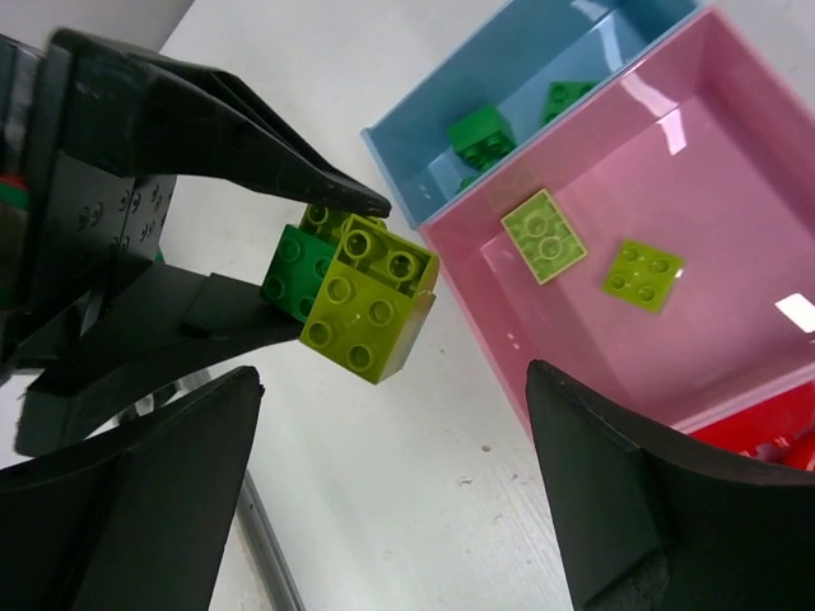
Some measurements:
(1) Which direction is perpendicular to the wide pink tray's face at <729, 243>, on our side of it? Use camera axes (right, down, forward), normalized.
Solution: x=-0.52, y=-0.05, z=-0.85
